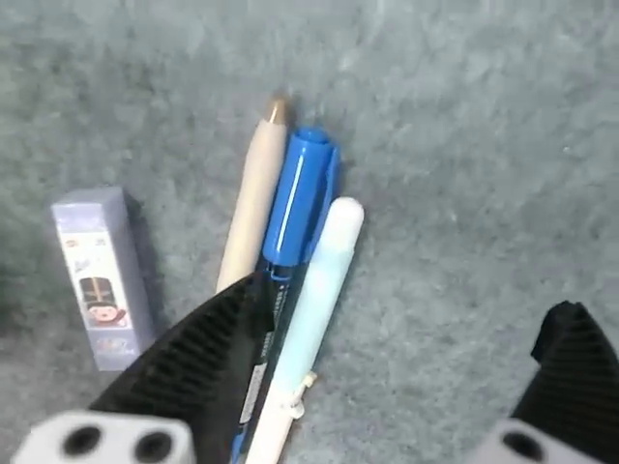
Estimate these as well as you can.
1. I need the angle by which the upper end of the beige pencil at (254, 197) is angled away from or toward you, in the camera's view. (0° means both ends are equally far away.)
16° toward me.
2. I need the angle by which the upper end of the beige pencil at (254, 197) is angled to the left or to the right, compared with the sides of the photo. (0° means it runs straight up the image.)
15° to the right.
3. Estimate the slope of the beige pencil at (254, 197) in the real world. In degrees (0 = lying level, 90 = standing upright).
5°.
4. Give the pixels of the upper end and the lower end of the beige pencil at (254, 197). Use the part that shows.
(281, 97) and (228, 295)
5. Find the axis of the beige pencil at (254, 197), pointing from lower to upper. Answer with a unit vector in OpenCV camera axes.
[0.28, -0.91, -0.30]
